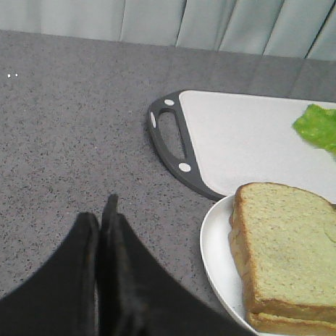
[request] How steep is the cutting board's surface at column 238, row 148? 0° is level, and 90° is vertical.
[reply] 0°.
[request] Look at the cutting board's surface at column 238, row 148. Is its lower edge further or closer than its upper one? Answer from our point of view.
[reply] Closer.
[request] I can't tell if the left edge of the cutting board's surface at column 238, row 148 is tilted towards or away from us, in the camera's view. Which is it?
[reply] Towards us.
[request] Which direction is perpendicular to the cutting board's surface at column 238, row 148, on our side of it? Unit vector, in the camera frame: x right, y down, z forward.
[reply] [0.20, -0.74, -0.65]
